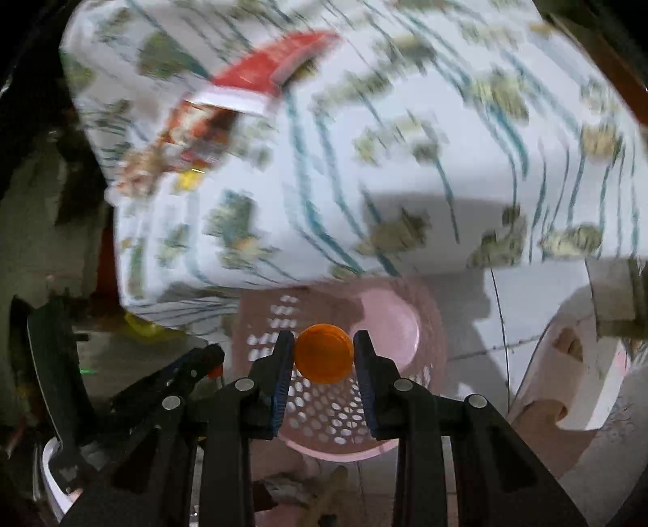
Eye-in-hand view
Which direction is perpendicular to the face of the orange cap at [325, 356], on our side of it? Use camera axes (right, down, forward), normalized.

[-0.08, -0.11, -0.99]

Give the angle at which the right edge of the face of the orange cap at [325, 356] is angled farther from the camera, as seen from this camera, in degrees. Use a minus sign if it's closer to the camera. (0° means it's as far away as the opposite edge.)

-4

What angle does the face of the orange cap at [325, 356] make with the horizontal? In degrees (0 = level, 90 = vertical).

23°

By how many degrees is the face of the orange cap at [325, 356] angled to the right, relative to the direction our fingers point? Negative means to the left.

-5

